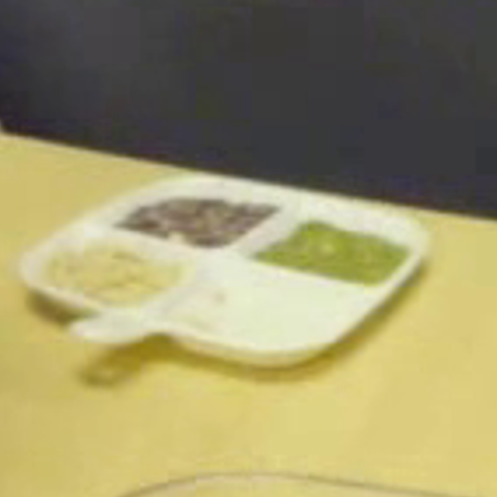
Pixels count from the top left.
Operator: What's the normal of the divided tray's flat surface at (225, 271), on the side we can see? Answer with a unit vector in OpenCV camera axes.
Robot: (0.00, -0.90, -0.44)
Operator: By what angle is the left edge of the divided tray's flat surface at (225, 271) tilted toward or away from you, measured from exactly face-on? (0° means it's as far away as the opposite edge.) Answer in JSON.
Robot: {"direction": "away", "degrees": 1}
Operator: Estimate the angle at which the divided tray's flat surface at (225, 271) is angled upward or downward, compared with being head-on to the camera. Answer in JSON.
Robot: {"direction": "up", "degrees": 63}
